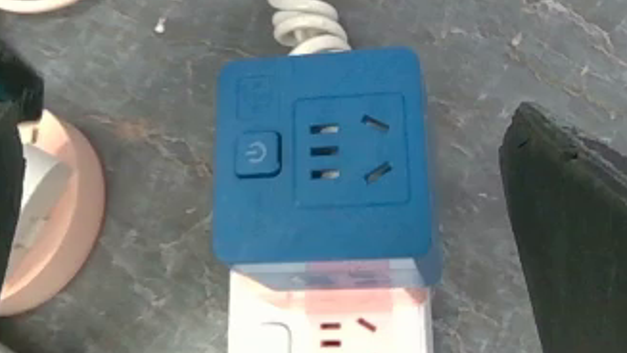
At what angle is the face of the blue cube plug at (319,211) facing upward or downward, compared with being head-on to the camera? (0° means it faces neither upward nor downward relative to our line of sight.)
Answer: 12° up.
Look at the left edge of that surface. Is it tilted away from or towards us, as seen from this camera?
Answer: Away.
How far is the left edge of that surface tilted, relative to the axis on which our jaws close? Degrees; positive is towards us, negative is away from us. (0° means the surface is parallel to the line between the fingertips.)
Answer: -13
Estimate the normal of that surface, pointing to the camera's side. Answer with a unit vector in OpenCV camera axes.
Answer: x=-0.18, y=-0.24, z=-0.95
